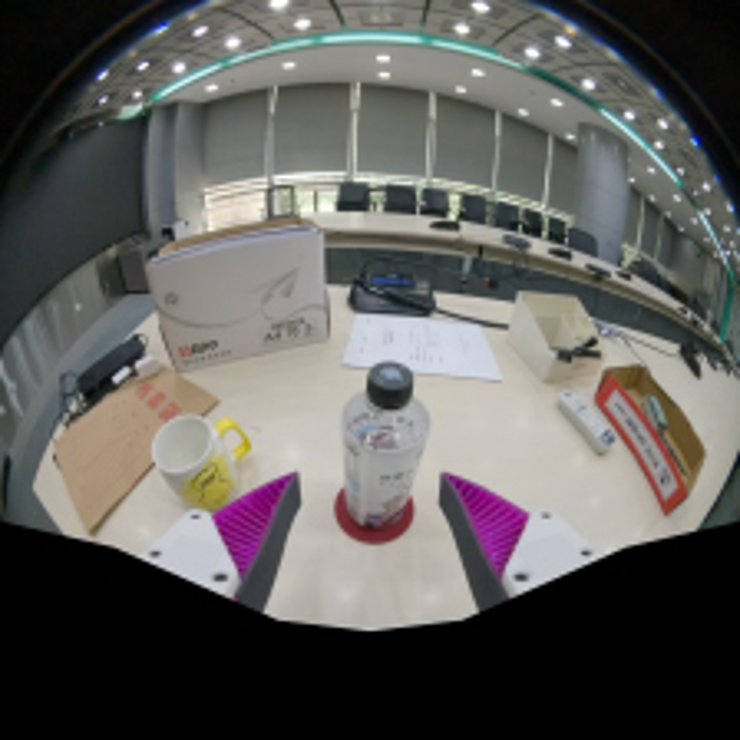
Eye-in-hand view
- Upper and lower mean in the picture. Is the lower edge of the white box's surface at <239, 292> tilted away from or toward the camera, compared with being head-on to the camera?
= Away
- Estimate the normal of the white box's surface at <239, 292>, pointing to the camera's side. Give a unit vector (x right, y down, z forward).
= x=0.40, y=0.59, z=-0.70
